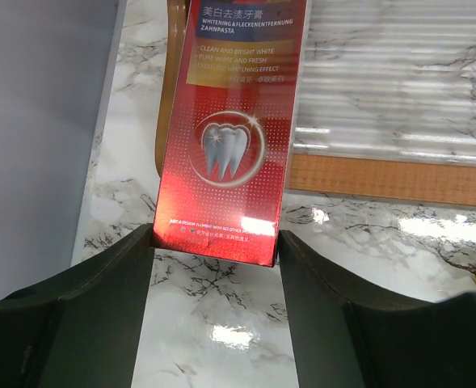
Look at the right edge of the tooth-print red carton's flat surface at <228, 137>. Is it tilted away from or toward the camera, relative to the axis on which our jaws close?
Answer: Toward
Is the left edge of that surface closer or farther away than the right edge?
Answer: Farther away
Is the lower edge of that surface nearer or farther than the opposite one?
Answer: Nearer
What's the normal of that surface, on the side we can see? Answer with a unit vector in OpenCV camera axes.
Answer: (-0.14, -0.12, -0.98)
